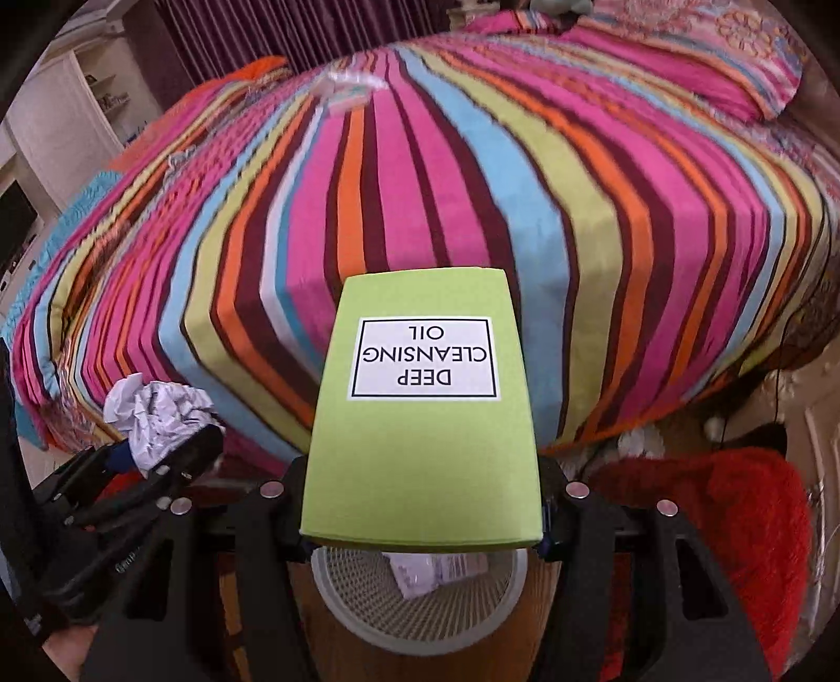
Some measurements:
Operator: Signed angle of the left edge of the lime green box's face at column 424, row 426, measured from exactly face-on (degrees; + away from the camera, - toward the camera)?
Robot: 2
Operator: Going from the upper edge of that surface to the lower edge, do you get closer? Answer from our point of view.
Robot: yes
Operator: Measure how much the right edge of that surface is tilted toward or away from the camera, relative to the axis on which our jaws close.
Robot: 2 degrees toward
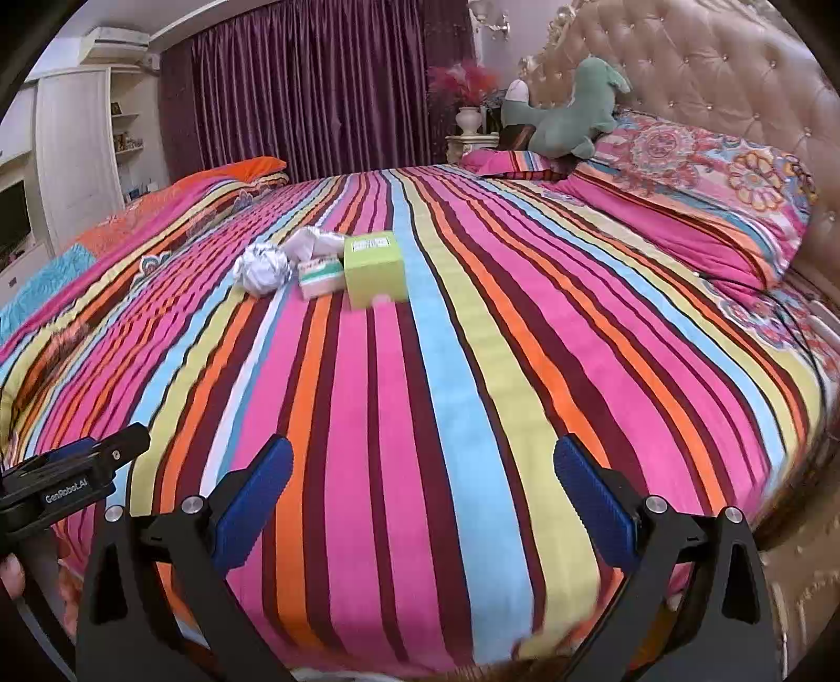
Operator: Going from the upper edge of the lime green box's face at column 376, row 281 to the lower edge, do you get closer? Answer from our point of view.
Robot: no
